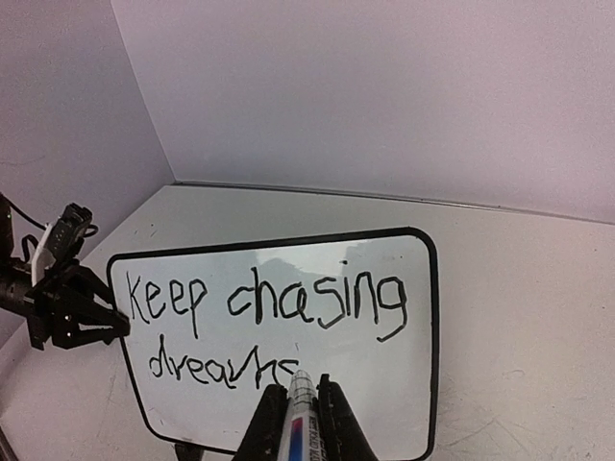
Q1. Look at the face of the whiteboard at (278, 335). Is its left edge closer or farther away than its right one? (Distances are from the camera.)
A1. Farther away.

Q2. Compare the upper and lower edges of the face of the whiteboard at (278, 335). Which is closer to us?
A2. Upper.

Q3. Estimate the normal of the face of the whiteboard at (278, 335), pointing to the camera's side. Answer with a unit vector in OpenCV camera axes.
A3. (-0.15, 0.18, -0.97)

